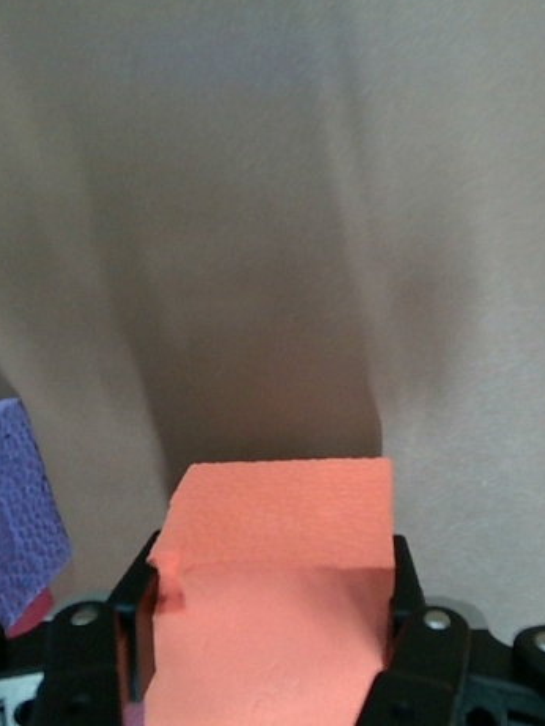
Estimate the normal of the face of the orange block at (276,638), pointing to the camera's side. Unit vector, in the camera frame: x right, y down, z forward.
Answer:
[-0.13, 0.16, -0.98]
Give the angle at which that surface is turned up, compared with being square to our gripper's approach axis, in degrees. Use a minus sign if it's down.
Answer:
-4
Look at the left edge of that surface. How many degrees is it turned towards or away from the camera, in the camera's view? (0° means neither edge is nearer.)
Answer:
Away from the camera by 8°
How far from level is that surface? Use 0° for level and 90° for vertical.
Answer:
8°
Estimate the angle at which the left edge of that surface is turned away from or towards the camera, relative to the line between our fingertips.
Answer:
Away from the camera by 3°
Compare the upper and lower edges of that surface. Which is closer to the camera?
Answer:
The upper edge
